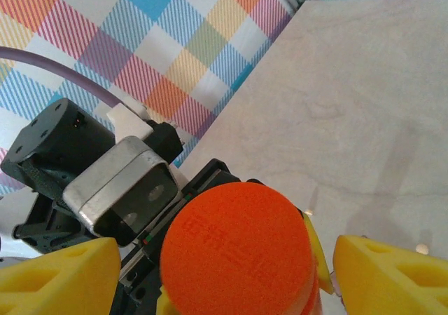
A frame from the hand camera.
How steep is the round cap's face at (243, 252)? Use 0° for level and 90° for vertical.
32 deg.
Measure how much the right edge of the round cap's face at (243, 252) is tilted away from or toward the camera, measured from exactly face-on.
7 deg toward the camera.
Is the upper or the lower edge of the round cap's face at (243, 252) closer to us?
The lower edge.
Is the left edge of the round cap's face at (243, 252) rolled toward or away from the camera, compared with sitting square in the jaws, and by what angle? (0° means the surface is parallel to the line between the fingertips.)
10 deg away from the camera.
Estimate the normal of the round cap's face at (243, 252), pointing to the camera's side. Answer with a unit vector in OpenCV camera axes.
[-0.18, -0.62, -0.77]
